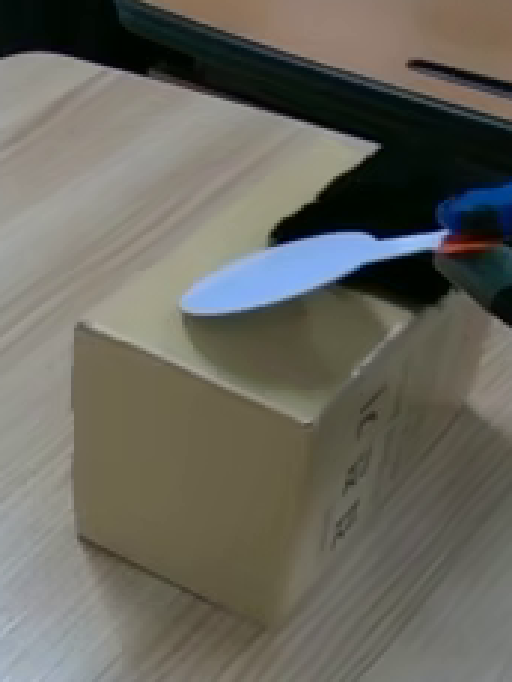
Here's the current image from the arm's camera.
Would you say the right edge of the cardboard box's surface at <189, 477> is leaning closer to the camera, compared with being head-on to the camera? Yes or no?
Yes.
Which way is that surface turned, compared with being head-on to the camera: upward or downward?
Down.
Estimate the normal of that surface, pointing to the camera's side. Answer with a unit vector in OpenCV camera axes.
x=-0.49, y=0.44, z=-0.75
